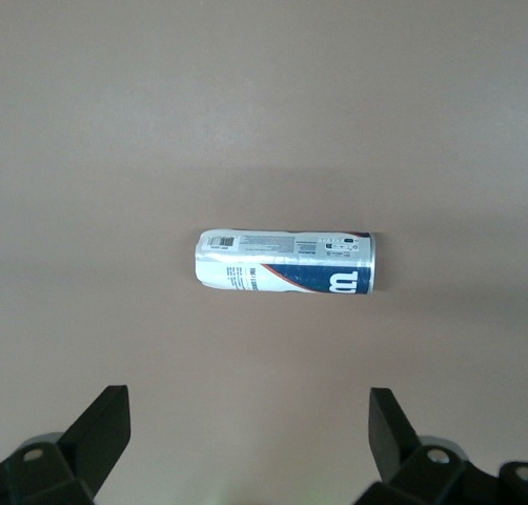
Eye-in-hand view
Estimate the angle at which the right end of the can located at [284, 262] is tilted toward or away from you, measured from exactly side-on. Toward me by 6°
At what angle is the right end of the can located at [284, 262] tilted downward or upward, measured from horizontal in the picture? Downward by 3°
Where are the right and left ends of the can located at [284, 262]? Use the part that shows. [374, 266] and [195, 258]
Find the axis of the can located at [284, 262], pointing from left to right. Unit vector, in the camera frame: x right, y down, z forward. (0.99, 0.05, -0.15)
